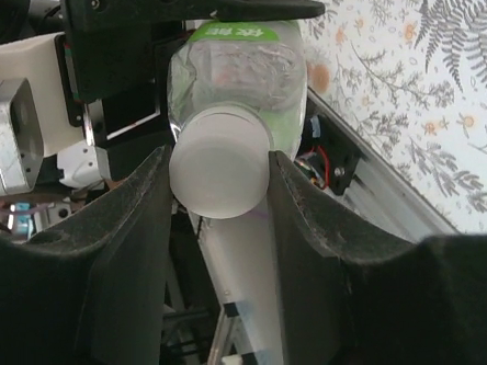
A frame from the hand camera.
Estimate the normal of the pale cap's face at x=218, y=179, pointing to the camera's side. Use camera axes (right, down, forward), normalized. [-0.11, 0.56, -0.82]
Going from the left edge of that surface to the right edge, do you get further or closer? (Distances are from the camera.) closer
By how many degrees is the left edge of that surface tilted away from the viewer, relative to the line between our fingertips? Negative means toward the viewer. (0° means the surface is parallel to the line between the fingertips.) 8
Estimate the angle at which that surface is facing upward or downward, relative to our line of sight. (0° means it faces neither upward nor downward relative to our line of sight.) downward by 34°
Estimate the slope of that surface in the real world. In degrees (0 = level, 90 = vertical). 63°
